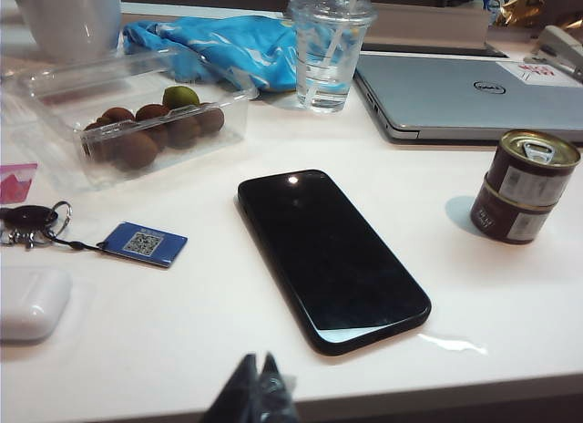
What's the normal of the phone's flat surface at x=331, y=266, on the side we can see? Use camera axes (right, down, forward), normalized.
[0.08, -0.77, -0.64]
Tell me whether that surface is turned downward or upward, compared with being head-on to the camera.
Up
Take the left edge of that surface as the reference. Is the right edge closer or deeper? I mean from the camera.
Deeper
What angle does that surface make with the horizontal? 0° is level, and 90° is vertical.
1 degree
